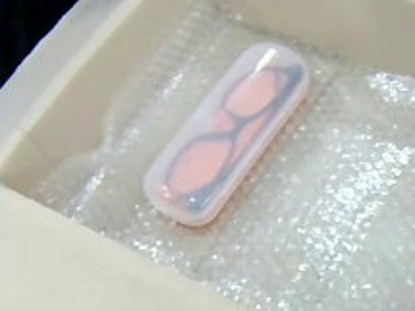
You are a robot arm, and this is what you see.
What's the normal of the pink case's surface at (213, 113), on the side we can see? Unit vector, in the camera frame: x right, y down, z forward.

[-0.25, -0.52, -0.81]

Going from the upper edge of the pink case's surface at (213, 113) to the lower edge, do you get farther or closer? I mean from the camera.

closer

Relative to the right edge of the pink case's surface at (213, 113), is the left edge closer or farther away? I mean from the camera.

farther away

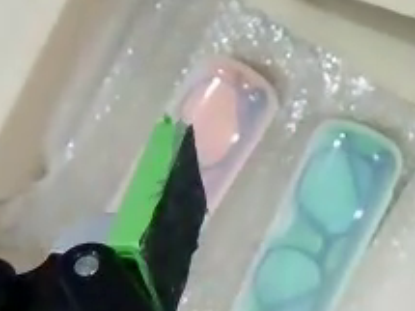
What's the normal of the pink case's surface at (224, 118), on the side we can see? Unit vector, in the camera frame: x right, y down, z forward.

[-0.30, 0.15, -0.94]

